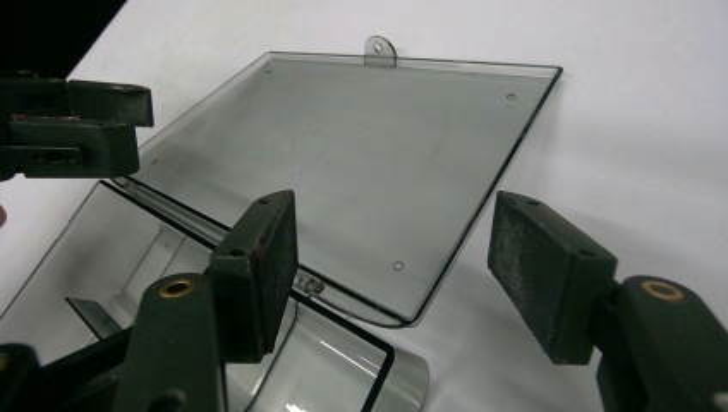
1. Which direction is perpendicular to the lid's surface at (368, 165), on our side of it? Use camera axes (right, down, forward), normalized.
x=-0.42, y=-0.43, z=-0.80
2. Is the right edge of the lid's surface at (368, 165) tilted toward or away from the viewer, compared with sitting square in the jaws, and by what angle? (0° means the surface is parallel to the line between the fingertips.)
25 degrees toward.
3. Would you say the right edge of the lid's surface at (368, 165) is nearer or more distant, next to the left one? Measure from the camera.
Nearer.
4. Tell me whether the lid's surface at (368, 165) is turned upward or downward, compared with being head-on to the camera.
Up.
